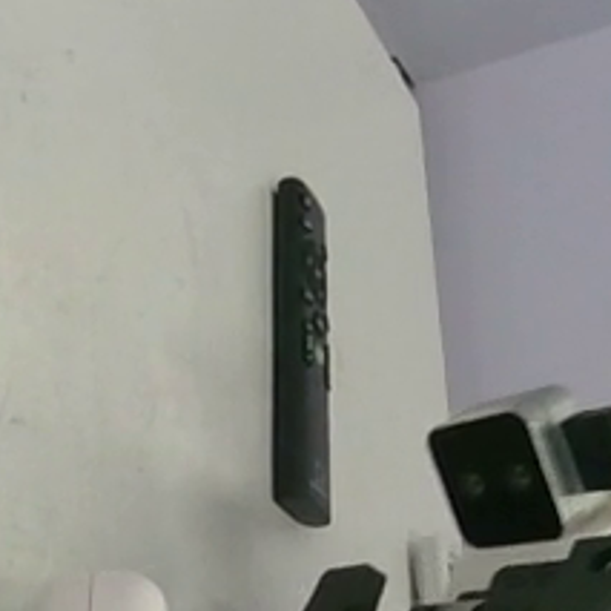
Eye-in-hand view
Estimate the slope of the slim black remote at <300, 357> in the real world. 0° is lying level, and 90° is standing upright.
1°.

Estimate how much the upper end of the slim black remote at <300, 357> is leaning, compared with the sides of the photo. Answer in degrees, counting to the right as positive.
0

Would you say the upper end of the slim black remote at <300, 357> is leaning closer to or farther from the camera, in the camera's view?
Farther.

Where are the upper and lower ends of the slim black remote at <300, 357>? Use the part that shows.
<299, 178> and <301, 526>

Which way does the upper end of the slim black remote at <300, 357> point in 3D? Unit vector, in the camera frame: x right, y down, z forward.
(-0.02, -0.87, 0.50)

